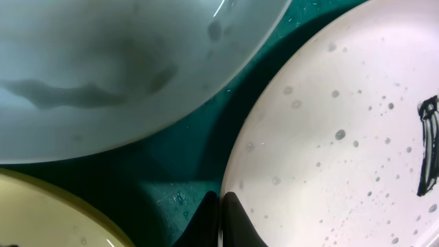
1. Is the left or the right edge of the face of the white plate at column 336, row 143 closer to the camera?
Left
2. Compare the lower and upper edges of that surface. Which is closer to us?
Upper
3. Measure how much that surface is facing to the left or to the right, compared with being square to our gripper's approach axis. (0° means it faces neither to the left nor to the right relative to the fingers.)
14 degrees right
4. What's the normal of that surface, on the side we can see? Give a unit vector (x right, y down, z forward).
x=0.23, y=0.23, z=-0.95
